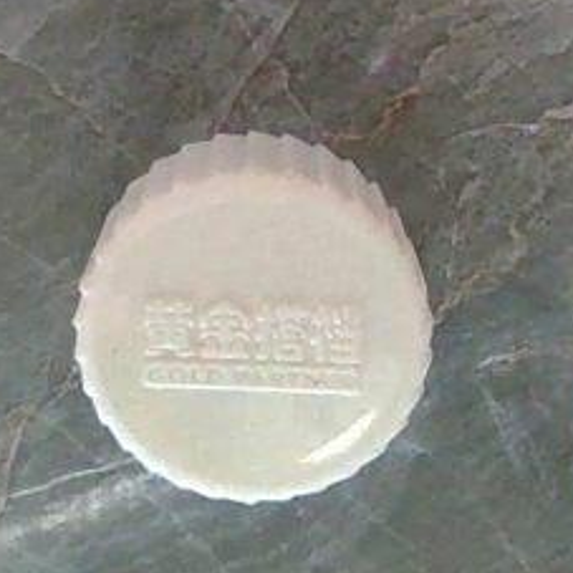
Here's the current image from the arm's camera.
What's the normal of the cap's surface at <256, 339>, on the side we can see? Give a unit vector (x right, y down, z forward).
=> [0.03, 0.41, -0.91]
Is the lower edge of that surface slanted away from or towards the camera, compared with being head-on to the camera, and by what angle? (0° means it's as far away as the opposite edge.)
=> Away from the camera by 27°
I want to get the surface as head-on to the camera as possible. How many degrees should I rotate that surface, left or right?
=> 0°
